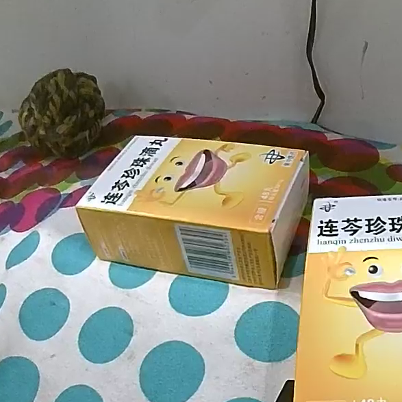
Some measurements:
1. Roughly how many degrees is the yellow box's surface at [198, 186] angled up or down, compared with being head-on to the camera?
up by 52°
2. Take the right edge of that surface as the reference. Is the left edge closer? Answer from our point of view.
no
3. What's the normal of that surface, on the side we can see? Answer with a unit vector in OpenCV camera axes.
[-0.19, -0.76, -0.63]
